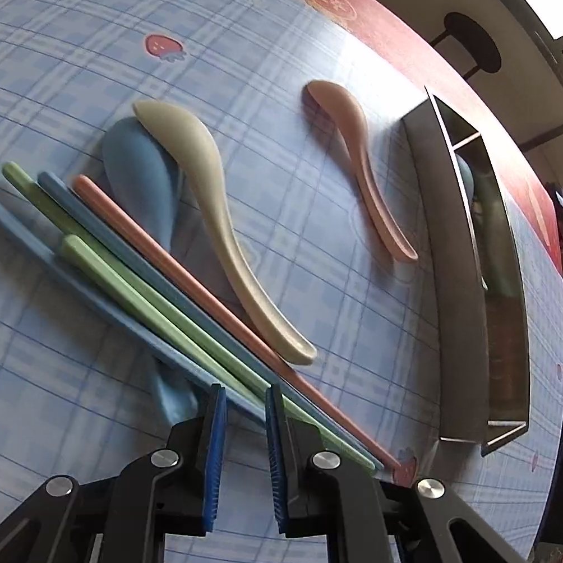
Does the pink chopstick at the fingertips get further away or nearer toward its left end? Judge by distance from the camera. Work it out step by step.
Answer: Ends: left <74, 179>; right <400, 469>
Axis, right to left (right, down, forward): [-0.68, -0.67, -0.31]
Result: nearer
